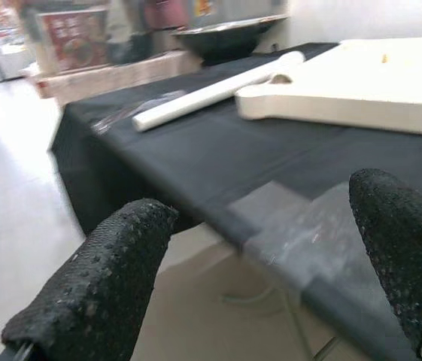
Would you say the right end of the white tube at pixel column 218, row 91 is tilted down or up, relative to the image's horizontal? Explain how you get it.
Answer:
Ends: right column 303, row 54; left column 134, row 127
Result: Up
